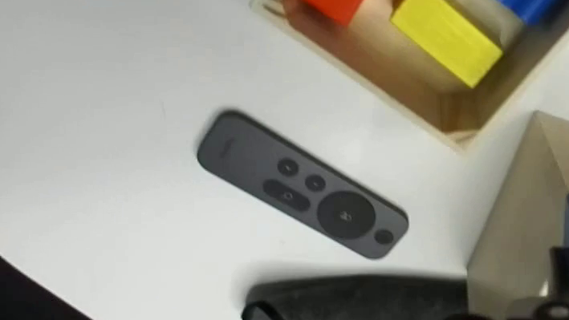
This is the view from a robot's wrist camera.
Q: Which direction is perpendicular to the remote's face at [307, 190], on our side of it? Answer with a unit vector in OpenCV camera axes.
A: x=-0.20, y=0.43, z=-0.88
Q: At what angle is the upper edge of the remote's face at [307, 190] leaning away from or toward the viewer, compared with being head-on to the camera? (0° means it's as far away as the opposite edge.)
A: 28° toward
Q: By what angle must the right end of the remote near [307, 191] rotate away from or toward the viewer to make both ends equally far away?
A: Turn it 7° toward the viewer
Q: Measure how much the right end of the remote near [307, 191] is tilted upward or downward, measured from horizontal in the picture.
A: 31° down
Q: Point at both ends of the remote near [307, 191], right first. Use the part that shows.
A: [397, 244] and [207, 131]
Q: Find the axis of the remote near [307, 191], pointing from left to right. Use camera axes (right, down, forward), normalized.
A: x=0.84, y=0.54, z=0.06
